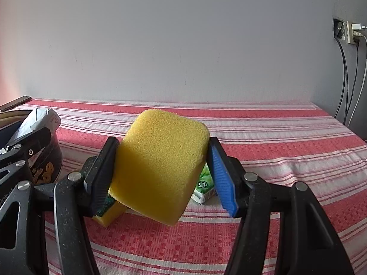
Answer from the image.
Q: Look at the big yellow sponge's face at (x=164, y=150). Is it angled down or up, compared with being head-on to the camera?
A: Up.
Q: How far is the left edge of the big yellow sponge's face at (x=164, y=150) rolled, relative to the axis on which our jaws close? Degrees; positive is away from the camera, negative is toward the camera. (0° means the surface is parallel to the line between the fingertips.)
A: 5
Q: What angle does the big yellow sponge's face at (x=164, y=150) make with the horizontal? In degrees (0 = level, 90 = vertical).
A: 37°.
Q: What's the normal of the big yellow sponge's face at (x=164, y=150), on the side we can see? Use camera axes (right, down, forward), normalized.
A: x=0.03, y=-0.38, z=-0.93
